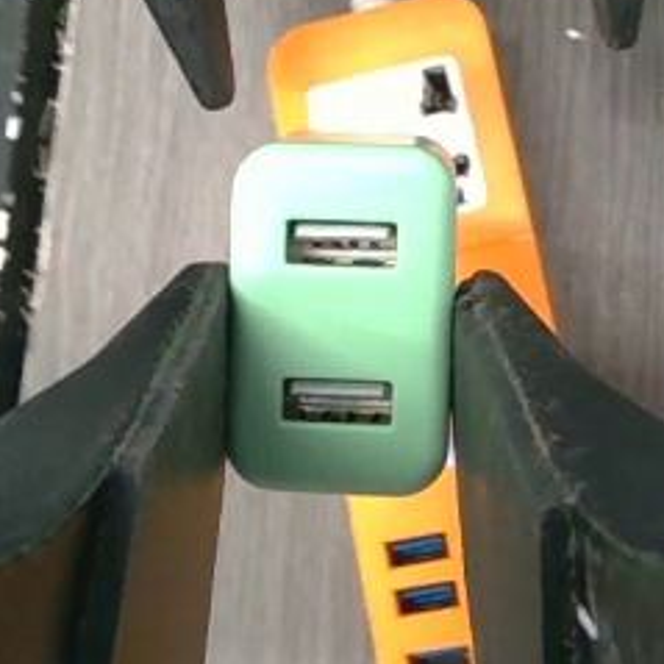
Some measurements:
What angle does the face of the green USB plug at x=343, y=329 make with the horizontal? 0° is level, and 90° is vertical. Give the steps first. Normal (right, down, forward): [-0.06, 0.19, -0.98]
Up: [-0.22, -0.02, -0.97]
Result: 15 deg
